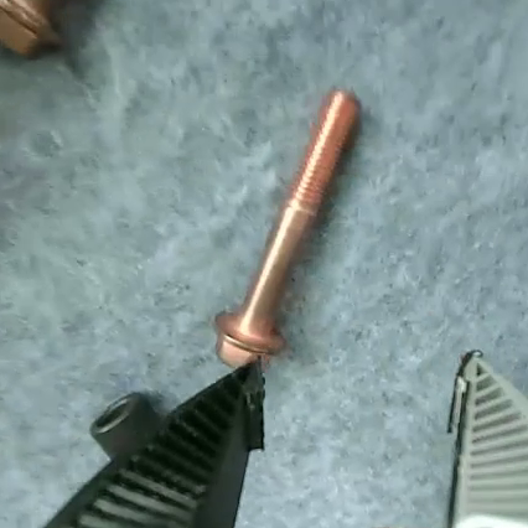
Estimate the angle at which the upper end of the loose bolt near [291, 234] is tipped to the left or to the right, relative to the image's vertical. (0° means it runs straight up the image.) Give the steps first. Ends: upper [349, 93]; lower [236, 367]
Result: Right by 22°.
